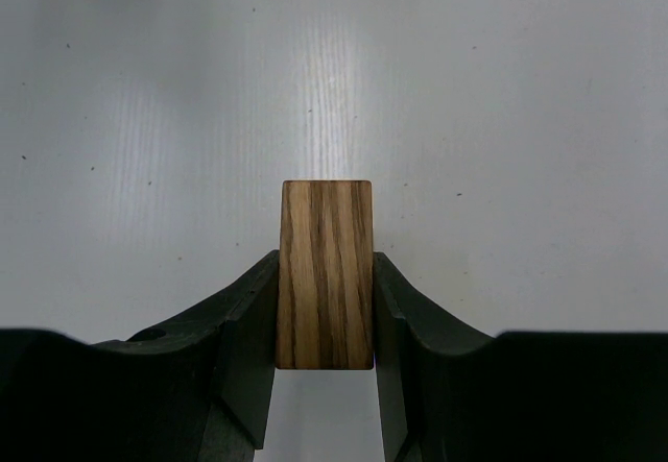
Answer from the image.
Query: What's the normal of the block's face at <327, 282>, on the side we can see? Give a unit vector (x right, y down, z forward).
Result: [0.01, -0.18, -0.98]
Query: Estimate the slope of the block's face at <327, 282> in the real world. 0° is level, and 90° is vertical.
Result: 7 degrees
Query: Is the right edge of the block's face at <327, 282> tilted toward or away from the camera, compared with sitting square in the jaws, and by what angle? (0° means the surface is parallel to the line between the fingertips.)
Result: Away by 2 degrees
